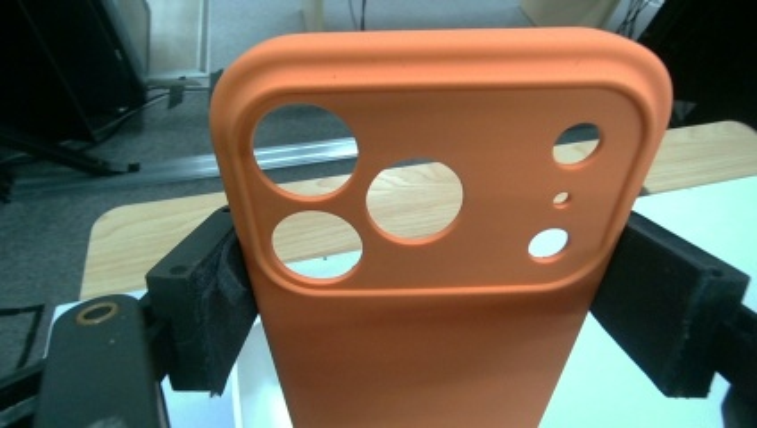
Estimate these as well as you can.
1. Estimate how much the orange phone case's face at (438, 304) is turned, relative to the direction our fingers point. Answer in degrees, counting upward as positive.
-13
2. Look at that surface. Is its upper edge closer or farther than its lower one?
closer
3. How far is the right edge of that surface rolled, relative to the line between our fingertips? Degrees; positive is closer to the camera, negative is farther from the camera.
0
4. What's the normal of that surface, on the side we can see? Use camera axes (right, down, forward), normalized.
[0.00, 0.51, -0.86]
